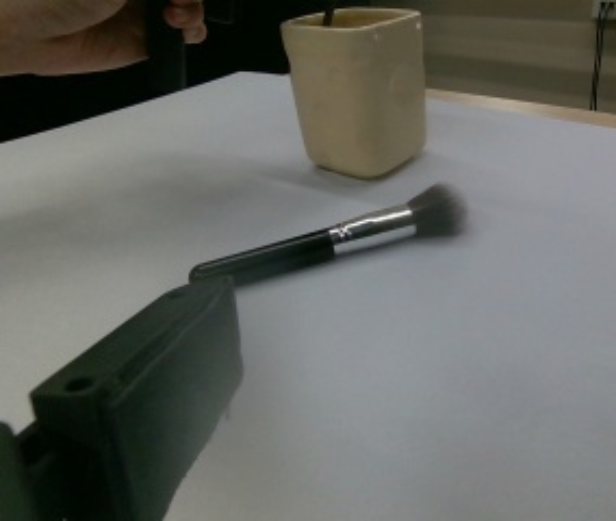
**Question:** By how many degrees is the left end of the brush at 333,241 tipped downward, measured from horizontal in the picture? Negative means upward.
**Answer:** 16

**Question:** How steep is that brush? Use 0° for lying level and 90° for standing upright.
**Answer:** 2 deg

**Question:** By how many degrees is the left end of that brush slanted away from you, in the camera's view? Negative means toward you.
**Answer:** -6

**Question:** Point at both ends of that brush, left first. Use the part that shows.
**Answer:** 191,283 and 463,203

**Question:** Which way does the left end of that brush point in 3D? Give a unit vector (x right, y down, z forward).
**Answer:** x=-0.96, y=0.29, z=-0.03

